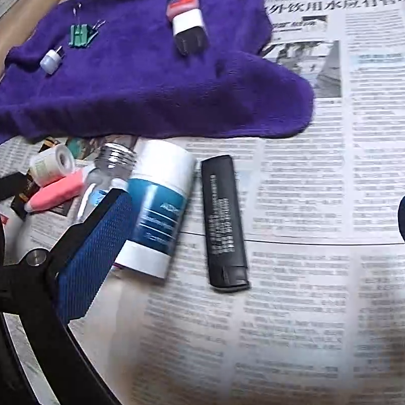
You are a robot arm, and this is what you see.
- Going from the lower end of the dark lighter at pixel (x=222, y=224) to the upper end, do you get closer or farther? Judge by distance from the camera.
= Farther
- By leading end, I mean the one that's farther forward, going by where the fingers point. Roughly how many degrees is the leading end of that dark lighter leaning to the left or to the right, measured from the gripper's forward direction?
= To the left by 12 deg
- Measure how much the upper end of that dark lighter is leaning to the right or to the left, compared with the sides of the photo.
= To the left by 7 deg
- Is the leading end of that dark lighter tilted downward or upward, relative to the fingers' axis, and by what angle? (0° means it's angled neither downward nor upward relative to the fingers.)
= Upward by 34 deg
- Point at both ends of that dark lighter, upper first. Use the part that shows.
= (x=215, y=155) and (x=231, y=292)
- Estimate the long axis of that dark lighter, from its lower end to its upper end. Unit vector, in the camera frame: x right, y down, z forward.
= [-0.06, -0.91, 0.40]
